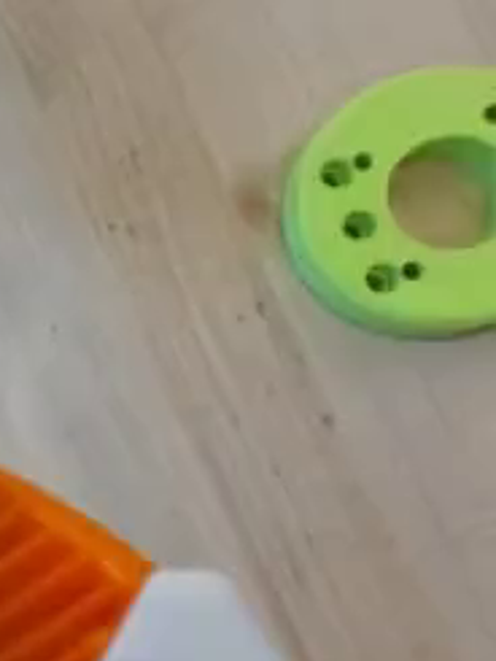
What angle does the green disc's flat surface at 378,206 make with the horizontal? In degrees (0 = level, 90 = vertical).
2 degrees
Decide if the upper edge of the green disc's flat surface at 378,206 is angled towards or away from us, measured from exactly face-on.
away from us
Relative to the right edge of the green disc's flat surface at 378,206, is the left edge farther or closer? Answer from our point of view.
closer
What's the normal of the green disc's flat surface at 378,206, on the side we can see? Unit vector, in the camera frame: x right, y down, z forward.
(0.25, -0.22, -0.94)
